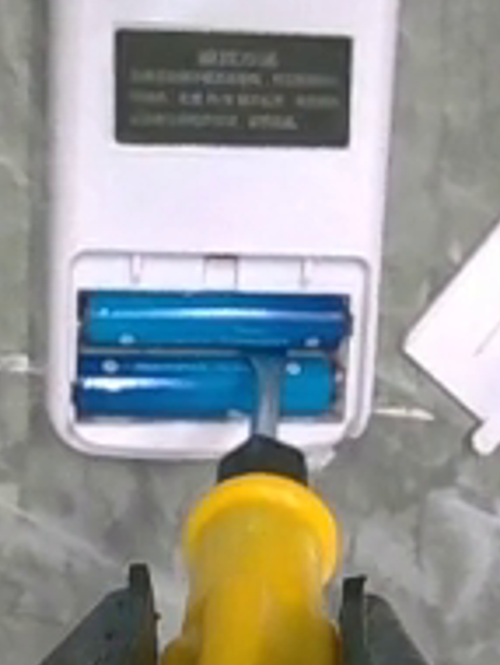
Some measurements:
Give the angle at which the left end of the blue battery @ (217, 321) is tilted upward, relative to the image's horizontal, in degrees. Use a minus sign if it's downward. 1
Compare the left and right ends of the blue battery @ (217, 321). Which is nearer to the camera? left
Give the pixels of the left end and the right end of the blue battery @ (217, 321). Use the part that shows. (82, 318) and (351, 324)
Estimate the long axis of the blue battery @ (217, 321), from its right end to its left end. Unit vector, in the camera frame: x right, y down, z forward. (-0.98, -0.02, -0.21)
